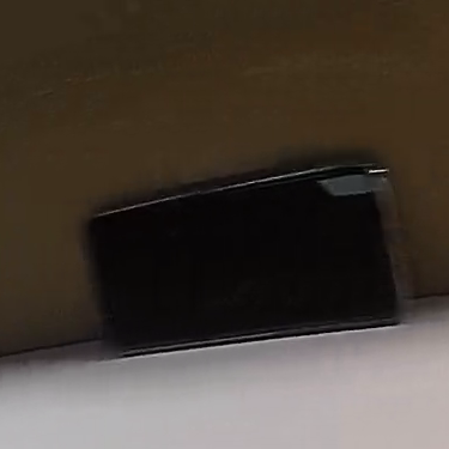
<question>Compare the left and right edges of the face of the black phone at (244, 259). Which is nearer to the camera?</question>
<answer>right</answer>
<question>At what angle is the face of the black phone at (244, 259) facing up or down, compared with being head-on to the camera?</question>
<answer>5 degrees down</answer>
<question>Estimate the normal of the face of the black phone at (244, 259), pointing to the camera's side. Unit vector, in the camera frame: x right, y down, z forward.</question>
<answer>(-0.37, 0.06, -0.93)</answer>
